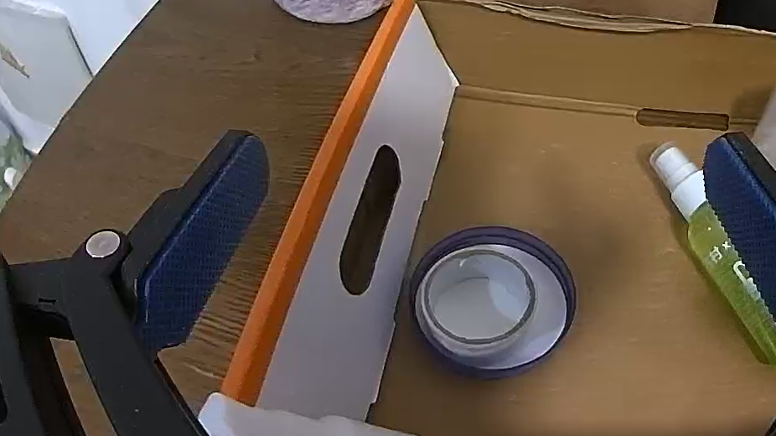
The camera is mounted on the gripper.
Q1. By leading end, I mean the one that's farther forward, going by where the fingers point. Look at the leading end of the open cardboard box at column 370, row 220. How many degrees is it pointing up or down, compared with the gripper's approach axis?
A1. 21° up

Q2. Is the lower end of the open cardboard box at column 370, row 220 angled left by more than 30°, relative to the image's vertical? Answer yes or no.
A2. no

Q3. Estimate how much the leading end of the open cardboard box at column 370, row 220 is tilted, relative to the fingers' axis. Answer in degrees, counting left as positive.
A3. -9

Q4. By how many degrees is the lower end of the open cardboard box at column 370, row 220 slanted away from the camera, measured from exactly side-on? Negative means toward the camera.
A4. -24

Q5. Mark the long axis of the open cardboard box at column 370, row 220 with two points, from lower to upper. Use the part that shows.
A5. column 349, row 293 and column 393, row 147

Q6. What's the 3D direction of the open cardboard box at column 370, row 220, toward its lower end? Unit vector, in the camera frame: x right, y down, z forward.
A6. [-0.25, 0.87, -0.42]

